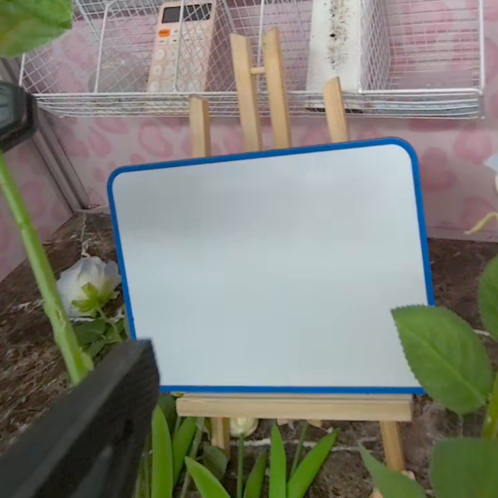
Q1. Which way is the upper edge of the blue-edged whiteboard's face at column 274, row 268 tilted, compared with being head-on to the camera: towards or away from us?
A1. Towards us

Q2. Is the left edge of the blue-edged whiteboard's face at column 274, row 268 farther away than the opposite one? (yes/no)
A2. Yes

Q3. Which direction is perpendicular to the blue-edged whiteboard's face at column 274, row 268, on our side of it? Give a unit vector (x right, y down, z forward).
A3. (-0.39, 0.35, -0.85)

